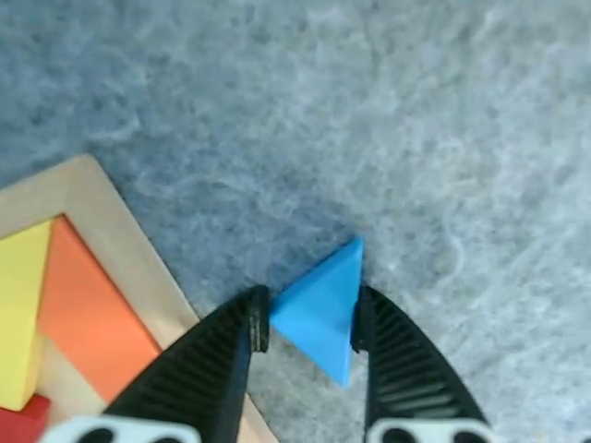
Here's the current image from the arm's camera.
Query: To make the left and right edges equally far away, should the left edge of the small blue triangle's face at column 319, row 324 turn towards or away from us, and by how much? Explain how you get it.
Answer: Normal (right, down, forward): [-0.06, 0.41, -0.91]
Result: Turn it 1° towards us.
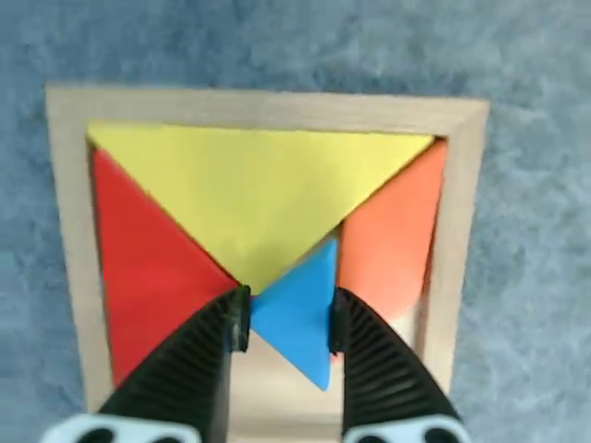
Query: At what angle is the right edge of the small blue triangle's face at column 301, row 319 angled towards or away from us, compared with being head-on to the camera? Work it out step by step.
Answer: Normal (right, down, forward): [-0.08, 0.28, -0.96]
Result: 4° towards.
